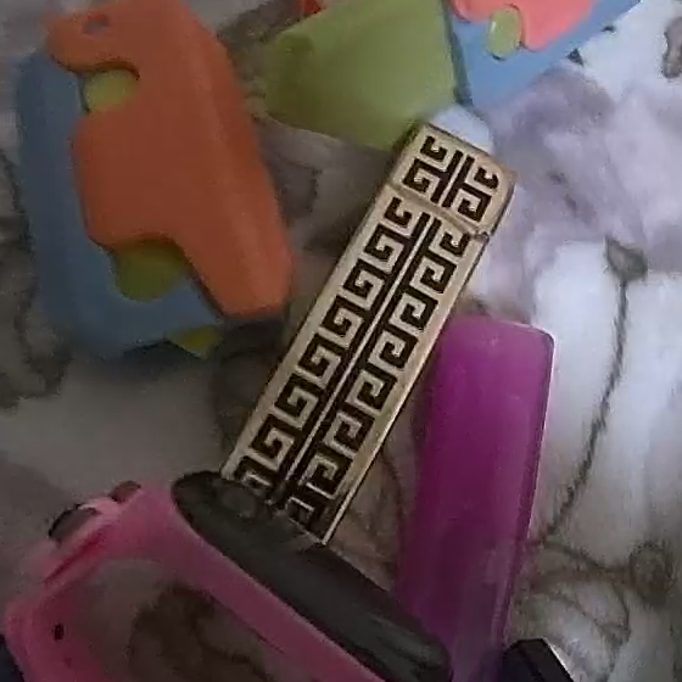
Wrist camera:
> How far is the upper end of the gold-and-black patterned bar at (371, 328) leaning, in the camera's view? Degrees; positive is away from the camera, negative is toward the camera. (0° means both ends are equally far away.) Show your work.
Ends: upper (472, 144); lower (268, 512)
Axis, lower to upper (right, down, forward): [0.47, -0.83, 0.29]
Result: 20
